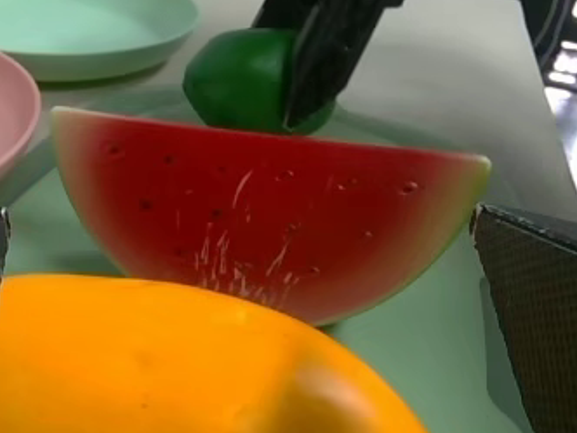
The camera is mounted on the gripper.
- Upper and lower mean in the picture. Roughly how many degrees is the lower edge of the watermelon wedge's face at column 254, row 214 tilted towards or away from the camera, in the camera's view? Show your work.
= Normal (right, down, forward): x=-0.04, y=0.14, z=-0.99
Result: away by 8 deg
